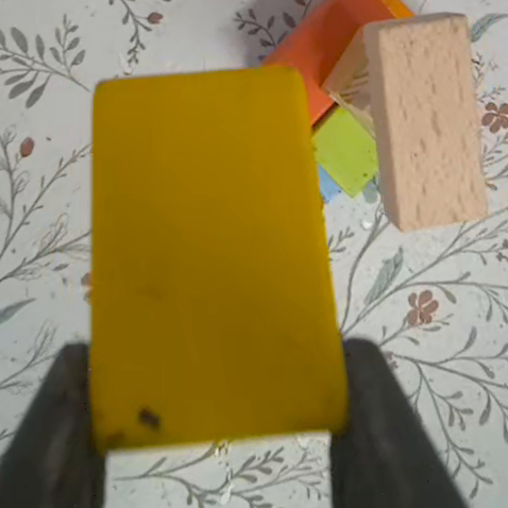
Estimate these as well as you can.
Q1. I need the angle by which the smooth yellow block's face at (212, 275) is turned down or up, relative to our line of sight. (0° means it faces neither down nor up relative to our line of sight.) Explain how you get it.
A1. Normal (right, down, forward): (0.00, -0.18, -0.98)
Result: 9° up

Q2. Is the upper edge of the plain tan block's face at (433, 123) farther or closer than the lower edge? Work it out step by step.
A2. Normal (right, down, forward): (0.16, 0.35, -0.92)
Result: closer

